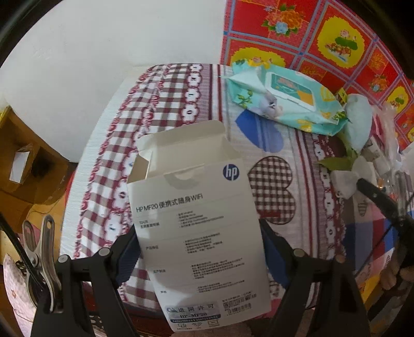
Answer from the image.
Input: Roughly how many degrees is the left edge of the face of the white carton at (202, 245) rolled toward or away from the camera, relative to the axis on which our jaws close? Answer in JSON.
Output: {"direction": "none", "degrees": 0}
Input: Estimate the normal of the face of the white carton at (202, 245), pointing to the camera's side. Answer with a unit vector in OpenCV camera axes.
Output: [0.06, -0.24, -0.97]
